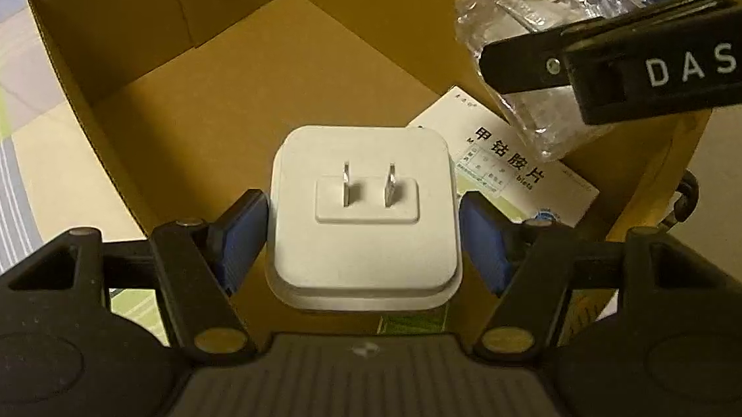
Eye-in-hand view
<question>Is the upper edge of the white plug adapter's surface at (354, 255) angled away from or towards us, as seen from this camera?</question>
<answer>Away from us.</answer>
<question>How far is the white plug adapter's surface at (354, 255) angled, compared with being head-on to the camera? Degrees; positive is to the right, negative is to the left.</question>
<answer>-3</answer>
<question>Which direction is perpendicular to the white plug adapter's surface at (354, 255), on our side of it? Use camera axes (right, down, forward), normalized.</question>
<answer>(-0.02, -0.38, -0.92)</answer>
